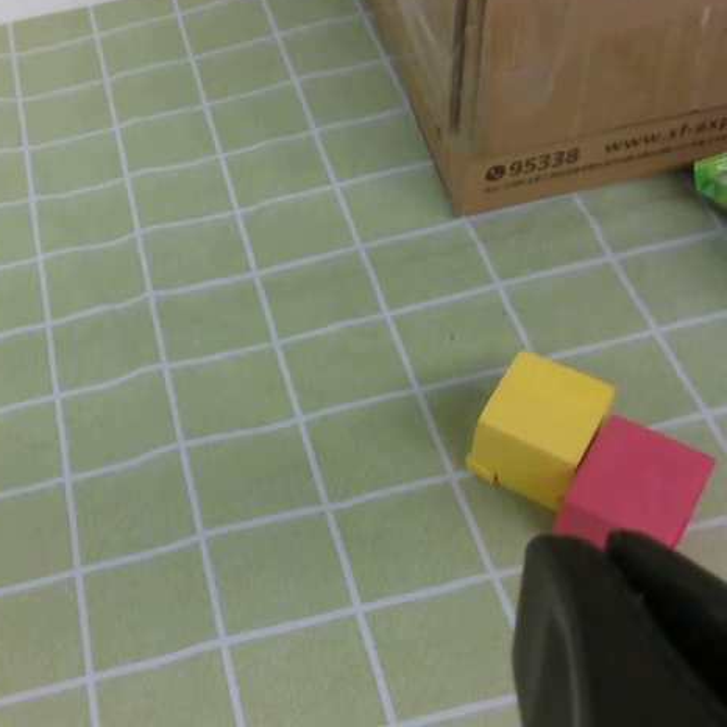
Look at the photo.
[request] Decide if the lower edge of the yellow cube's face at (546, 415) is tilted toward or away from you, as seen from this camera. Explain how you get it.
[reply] Normal (right, down, forward): x=-0.03, y=-0.56, z=-0.83
Result: Toward.
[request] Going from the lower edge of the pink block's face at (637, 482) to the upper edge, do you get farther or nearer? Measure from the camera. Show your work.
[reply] Normal (right, down, forward): x=-0.02, y=-0.55, z=-0.83
Result: Farther.
